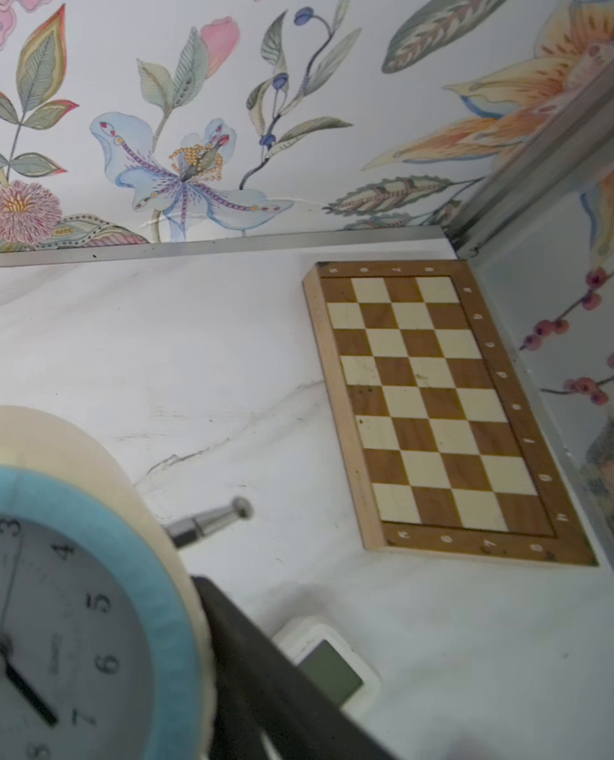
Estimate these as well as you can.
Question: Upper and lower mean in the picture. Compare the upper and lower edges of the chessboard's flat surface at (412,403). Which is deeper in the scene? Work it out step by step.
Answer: Normal (right, down, forward): x=0.39, y=-0.43, z=-0.81
Result: Upper.

